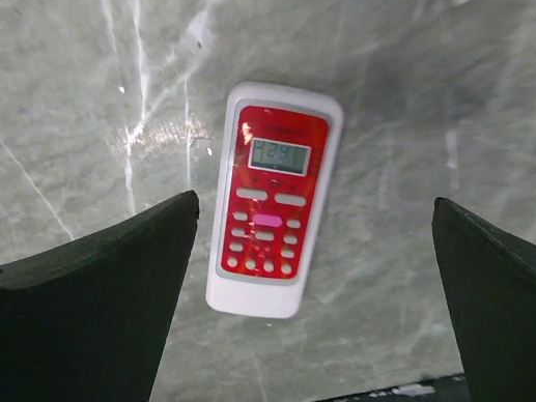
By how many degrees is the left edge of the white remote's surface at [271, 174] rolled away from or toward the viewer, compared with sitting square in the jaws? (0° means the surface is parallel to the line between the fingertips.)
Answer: 5 deg toward
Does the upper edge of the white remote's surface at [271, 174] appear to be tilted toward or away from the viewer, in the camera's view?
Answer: toward
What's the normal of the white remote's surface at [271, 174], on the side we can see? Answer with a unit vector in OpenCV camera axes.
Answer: x=-0.06, y=0.51, z=-0.86
